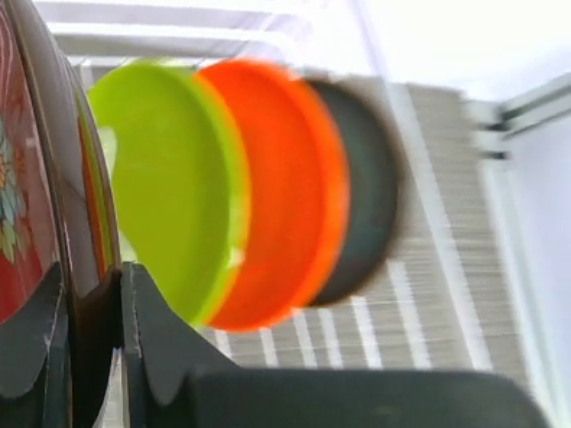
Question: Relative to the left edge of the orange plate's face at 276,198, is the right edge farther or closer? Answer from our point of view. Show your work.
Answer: Normal (right, down, forward): (-0.65, -0.05, -0.76)
Result: closer

